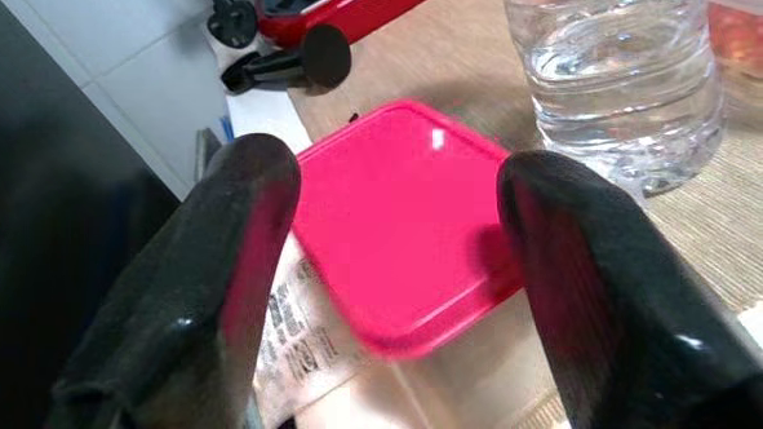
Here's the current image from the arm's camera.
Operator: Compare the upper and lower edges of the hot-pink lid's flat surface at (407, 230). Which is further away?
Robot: The upper edge.
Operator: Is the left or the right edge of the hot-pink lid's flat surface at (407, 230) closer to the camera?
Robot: The right edge.
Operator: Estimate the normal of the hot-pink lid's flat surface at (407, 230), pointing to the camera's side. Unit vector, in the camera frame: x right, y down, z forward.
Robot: [-0.26, -0.69, -0.67]
